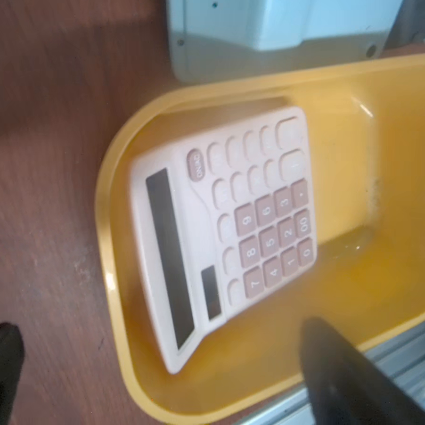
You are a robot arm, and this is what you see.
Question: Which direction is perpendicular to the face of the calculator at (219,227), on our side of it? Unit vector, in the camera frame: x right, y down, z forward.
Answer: [0.57, 0.24, -0.78]

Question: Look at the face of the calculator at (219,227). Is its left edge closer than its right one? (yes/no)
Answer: Yes

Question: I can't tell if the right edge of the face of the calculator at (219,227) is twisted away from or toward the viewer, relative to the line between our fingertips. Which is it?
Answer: Away

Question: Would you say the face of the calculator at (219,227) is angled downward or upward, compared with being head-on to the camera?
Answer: Down

